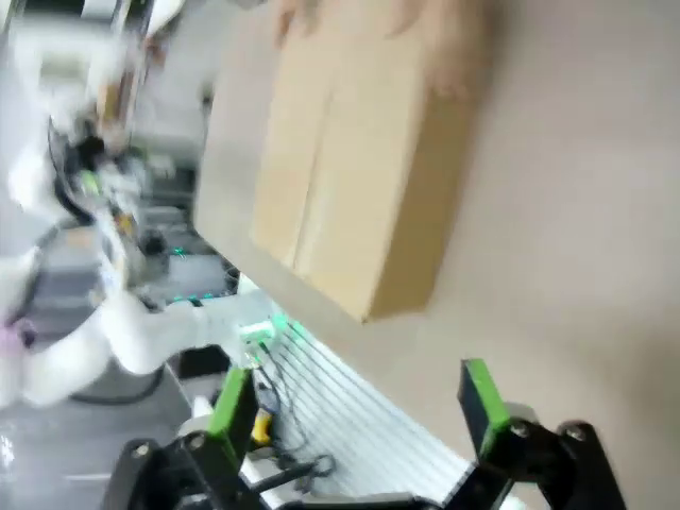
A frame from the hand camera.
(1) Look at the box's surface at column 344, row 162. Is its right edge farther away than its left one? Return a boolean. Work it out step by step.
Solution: Normal (right, down, forward): (-0.74, 0.06, -0.67)
Result: false
